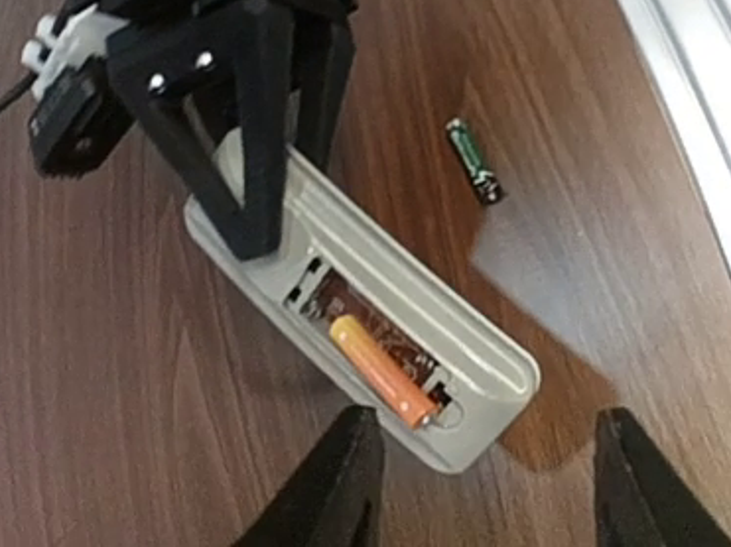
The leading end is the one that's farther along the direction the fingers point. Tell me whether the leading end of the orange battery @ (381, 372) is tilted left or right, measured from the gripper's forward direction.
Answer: Left
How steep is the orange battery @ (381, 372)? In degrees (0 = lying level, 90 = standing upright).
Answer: 7°
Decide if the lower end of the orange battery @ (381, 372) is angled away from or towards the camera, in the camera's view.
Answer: Towards
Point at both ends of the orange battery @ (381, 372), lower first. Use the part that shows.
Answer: (426, 422) and (338, 320)
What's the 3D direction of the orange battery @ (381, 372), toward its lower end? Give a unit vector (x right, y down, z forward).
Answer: [0.62, 0.72, -0.31]
